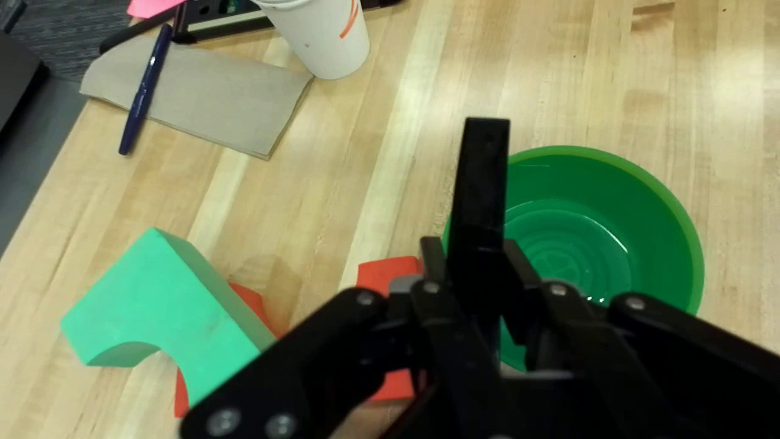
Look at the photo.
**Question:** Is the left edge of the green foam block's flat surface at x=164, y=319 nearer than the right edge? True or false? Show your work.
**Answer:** Normal (right, down, forward): (-0.24, -0.34, -0.91)
Result: false

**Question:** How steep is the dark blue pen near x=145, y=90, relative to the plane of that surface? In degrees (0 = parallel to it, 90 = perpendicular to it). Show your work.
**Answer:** Ends: upper x=169, y=24; lower x=123, y=155
Axis, lower to upper (right, down, forward): (0.12, -0.94, 0.32)
Other normal: (-0.24, -0.34, -0.91)
Result: 0°

